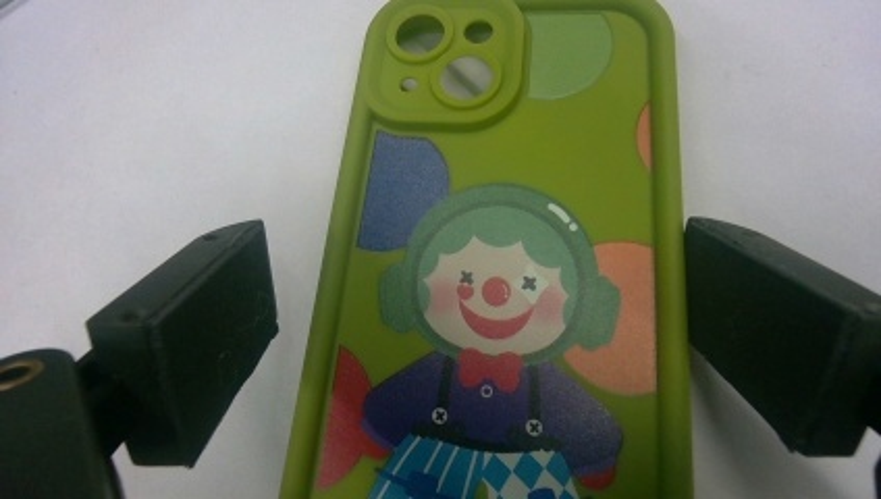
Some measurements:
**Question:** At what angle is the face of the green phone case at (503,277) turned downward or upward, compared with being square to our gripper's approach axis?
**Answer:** 35 degrees upward

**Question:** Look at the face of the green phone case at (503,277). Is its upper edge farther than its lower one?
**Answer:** Yes

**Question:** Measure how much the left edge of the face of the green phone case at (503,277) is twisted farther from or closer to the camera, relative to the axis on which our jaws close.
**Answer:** 8 degrees farther from the camera

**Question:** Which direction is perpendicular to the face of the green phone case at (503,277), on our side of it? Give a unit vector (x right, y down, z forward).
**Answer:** (-0.12, -0.30, -0.95)

